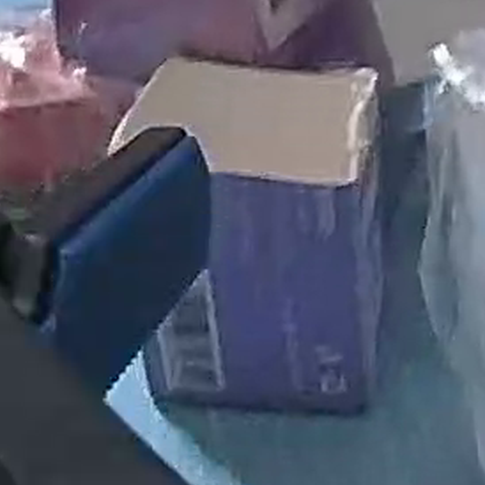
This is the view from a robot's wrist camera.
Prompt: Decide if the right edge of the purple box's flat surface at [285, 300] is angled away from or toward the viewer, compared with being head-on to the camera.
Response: toward

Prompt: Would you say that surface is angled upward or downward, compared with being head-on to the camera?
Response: down

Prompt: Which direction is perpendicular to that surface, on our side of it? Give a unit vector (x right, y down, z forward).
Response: (-0.20, 0.59, -0.78)

